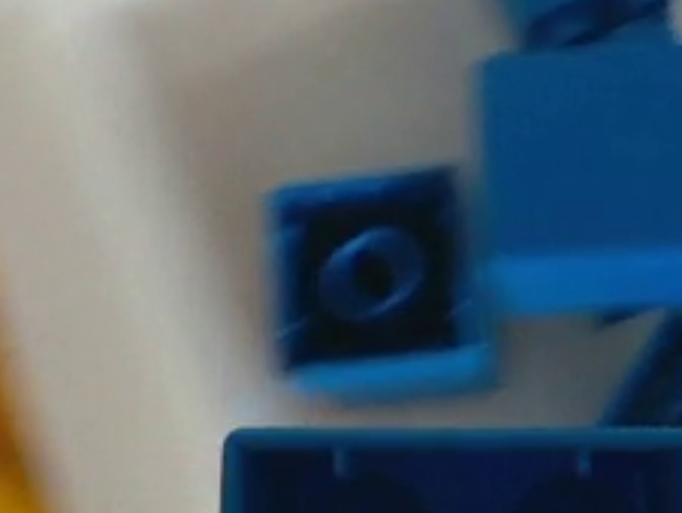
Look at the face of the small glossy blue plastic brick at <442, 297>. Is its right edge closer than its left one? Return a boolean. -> true
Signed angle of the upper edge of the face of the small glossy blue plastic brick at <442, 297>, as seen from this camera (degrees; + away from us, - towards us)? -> 15
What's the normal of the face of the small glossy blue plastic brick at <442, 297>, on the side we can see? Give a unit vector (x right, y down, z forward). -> x=-0.25, y=-0.29, z=-0.93
